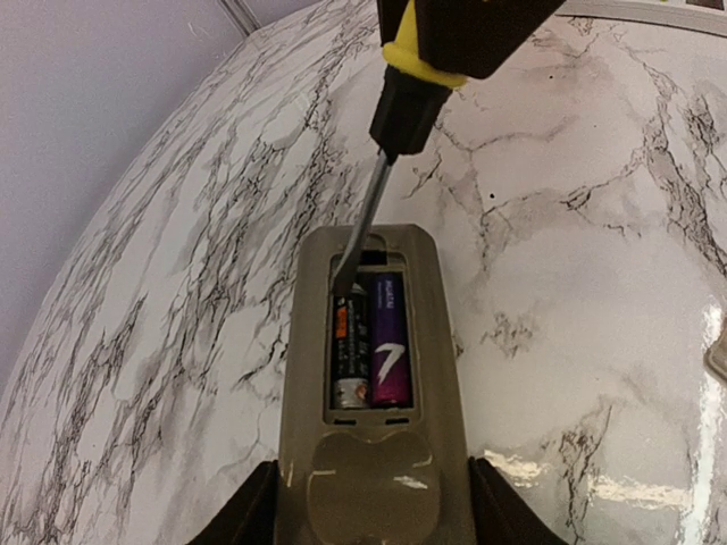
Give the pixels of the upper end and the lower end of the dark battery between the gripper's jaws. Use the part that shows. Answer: [350, 284] and [351, 408]
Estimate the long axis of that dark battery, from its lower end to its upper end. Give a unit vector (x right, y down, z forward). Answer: [-0.02, -0.76, 0.65]
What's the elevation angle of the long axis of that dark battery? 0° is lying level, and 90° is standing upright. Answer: 3 degrees.
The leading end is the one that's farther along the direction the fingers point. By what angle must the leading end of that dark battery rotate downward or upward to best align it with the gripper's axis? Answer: Turn it 27 degrees down.
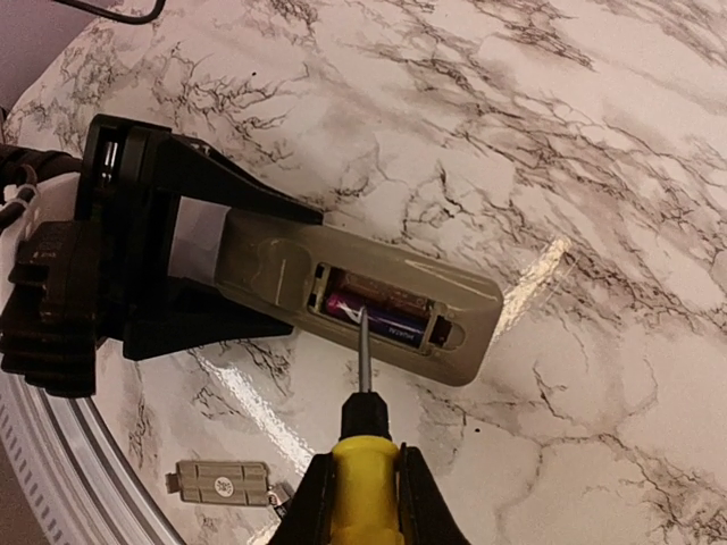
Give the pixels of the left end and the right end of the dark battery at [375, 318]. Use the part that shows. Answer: [326, 299] and [423, 336]
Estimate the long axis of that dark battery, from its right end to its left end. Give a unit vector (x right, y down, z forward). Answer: [-0.91, -0.33, 0.23]
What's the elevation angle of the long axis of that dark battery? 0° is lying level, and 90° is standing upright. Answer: 2 degrees.
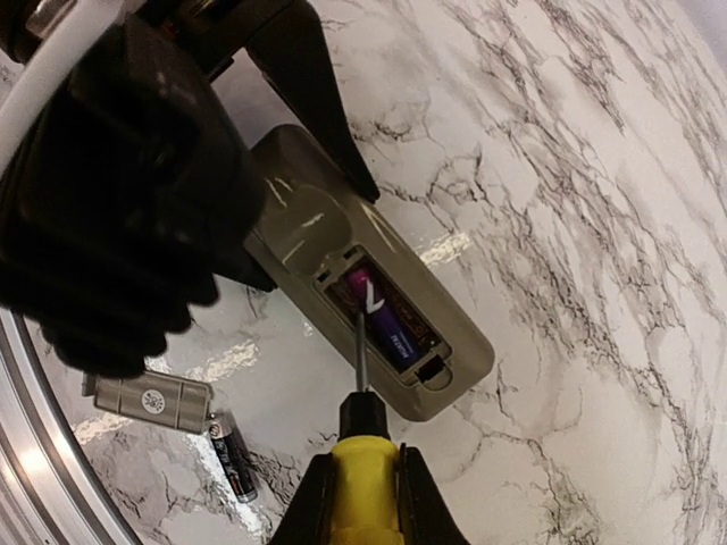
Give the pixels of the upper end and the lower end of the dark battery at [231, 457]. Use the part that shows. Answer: [215, 413] and [249, 501]
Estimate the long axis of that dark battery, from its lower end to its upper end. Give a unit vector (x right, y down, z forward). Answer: [-0.30, -0.95, 0.08]
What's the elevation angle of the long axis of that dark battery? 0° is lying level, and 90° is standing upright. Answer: 1 degree.
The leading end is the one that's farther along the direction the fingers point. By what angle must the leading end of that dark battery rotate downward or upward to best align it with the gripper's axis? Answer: Turn it 58 degrees down.
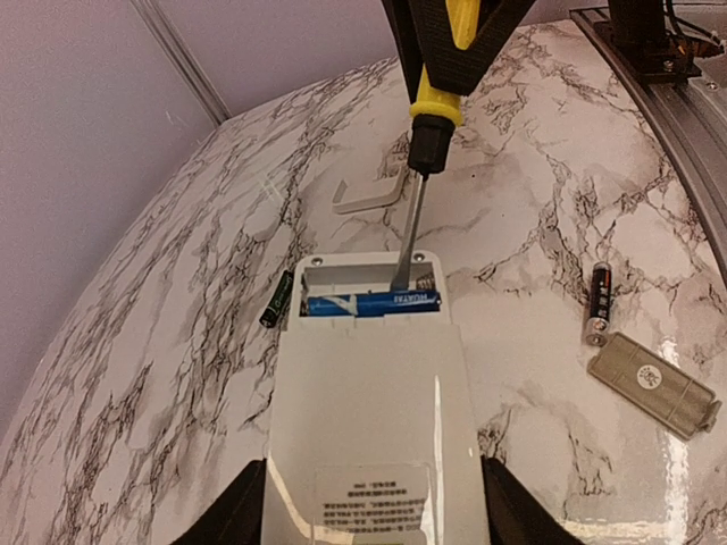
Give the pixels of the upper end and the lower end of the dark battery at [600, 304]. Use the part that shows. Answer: [604, 262] and [594, 345]
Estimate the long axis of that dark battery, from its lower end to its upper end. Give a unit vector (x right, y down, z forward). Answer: [0.41, -0.78, 0.46]
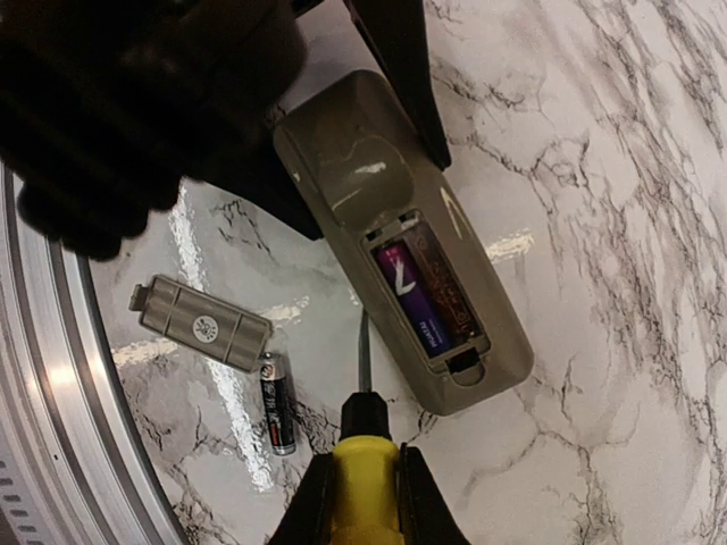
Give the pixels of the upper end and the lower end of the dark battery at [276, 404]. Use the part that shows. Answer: [270, 353] and [284, 455]
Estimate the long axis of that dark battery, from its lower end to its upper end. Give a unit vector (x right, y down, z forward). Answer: [-0.10, -0.99, 0.03]
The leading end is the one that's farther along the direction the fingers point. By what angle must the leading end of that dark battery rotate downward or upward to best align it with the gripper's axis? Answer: Turn it 61 degrees down.
